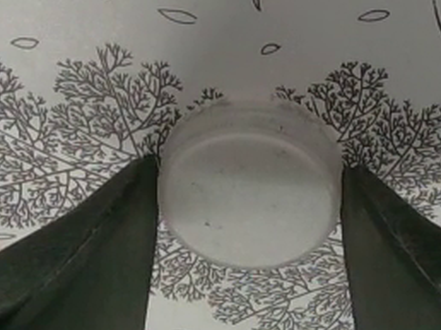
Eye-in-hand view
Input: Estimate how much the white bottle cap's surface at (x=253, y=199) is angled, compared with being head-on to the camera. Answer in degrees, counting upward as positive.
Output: -36
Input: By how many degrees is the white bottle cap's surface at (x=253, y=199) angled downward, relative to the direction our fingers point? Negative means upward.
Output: -23
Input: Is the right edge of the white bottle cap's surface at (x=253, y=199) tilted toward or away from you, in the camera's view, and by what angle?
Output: Toward by 2°
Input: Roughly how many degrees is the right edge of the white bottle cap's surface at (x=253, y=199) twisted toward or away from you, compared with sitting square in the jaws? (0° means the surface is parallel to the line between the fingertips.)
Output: Toward by 1°
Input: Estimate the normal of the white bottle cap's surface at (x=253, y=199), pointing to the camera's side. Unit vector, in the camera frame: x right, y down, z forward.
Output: [-0.08, 0.54, -0.84]
